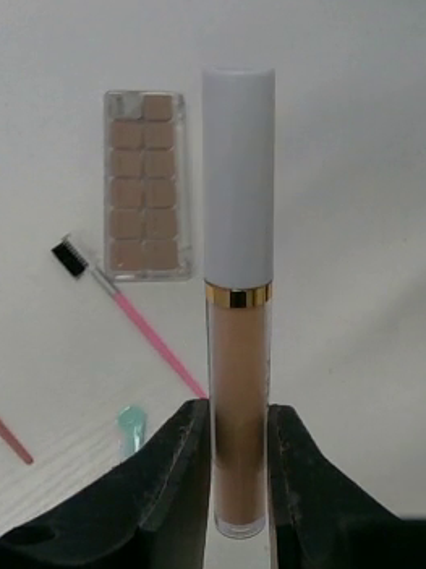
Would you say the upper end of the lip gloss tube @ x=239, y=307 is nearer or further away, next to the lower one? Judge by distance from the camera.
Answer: nearer
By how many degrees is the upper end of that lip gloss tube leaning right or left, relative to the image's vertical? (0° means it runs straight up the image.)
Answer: 0°
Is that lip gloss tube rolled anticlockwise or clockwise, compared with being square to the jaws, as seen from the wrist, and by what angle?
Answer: 1° clockwise
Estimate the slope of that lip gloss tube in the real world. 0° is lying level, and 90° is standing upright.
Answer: 41°
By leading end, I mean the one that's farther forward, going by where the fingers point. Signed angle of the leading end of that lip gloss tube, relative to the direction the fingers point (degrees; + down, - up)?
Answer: -64
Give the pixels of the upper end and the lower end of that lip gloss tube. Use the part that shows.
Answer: x=238, y=69 and x=240, y=537
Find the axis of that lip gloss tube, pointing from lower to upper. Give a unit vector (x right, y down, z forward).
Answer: [-0.02, -0.95, -0.33]
